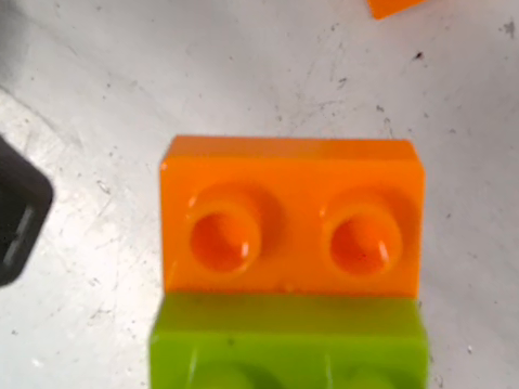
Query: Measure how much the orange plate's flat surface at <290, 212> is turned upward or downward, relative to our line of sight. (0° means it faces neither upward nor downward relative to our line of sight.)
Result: 9° down
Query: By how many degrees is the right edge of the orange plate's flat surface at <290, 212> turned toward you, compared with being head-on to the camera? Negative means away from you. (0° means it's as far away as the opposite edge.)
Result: 1
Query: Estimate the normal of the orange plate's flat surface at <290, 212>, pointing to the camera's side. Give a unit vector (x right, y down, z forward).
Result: x=-0.06, y=0.13, z=-0.99
